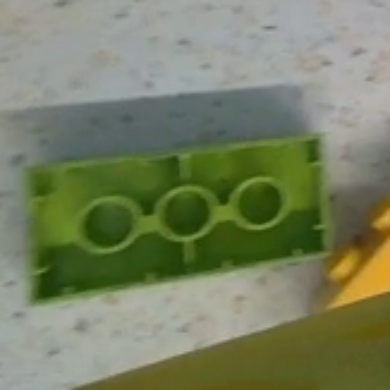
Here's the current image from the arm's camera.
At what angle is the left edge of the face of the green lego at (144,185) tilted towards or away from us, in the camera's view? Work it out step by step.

Normal (right, down, forward): x=0.00, y=0.06, z=-1.00
Result: 3° away.

